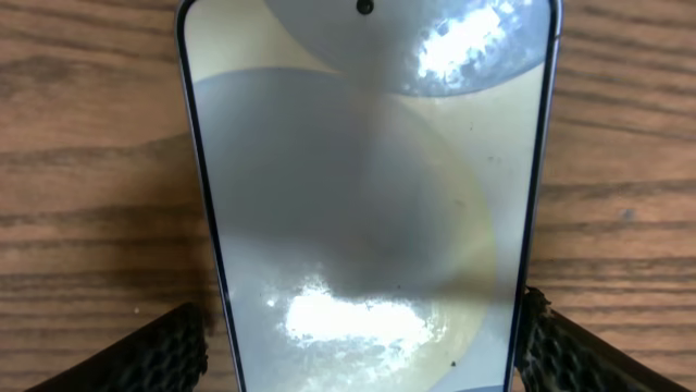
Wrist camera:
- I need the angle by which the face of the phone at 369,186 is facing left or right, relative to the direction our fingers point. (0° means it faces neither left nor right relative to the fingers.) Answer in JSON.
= {"direction": "none", "degrees": 0}
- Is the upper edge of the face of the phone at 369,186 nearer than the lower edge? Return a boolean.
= true
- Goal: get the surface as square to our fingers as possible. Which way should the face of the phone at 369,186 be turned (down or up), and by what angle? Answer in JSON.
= {"turn": "down", "degrees": 9}
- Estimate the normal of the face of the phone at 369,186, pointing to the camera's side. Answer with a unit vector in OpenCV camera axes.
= [-0.01, 0.29, -0.96]
